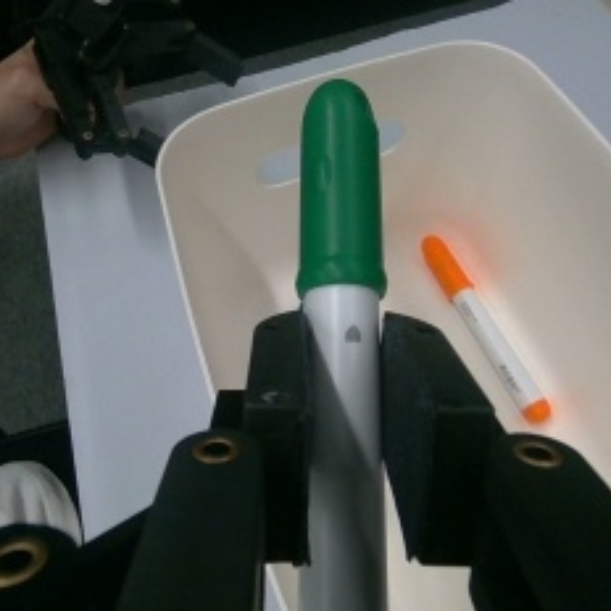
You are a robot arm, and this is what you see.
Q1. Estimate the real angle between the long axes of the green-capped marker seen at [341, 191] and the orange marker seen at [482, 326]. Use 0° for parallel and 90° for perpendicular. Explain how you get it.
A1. Ends: lower [342, 295]; upper [340, 79]
Axis, upper to lower (right, down, forward): x=-0.01, y=0.94, z=-0.34
Other ends: upper [425, 238]; lower [543, 420]
Other axis, lower to upper: x=-0.38, y=-0.80, z=0.47
Result: 26°.

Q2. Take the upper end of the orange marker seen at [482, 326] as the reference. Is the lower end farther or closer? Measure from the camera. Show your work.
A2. Ends: lower [543, 420]; upper [425, 238]
Axis, upper to lower (right, down, forward): x=0.38, y=0.80, z=-0.47
Result: Closer.

